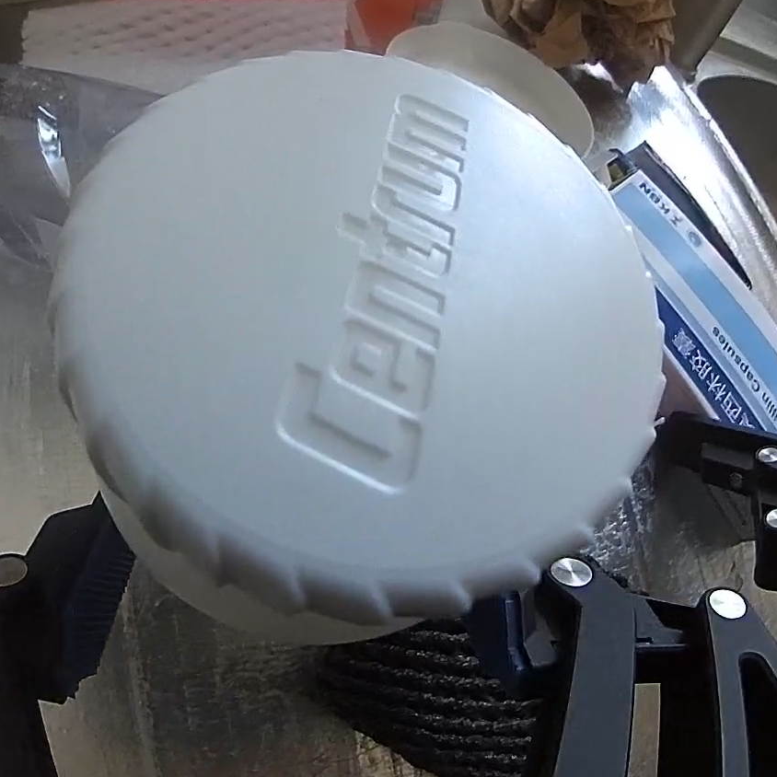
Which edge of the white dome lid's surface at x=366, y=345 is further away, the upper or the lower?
upper
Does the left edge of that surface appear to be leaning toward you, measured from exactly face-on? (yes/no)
yes
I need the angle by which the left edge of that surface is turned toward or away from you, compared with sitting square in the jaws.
8° toward
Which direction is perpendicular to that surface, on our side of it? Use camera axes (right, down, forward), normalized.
x=0.31, y=-0.31, z=-0.90
